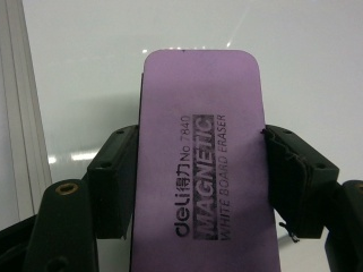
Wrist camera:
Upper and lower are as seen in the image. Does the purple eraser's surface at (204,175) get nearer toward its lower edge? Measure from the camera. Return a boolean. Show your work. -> Normal (right, down, forward): x=0.02, y=-0.33, z=-0.94
Result: true
